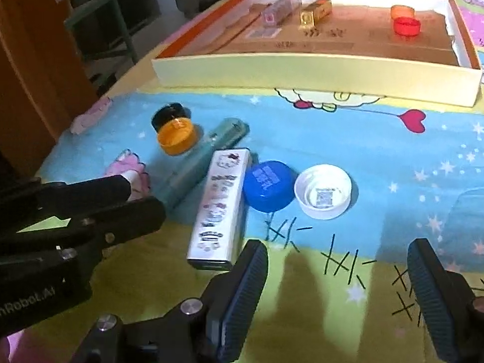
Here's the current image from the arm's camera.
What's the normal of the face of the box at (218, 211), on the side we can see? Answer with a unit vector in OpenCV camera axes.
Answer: x=-0.30, y=-0.60, z=-0.74
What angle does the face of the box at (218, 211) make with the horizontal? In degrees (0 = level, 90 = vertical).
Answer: 2°.
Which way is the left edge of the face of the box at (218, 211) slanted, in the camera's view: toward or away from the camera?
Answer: Away from the camera.
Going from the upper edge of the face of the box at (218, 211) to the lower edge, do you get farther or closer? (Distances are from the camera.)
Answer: Closer.
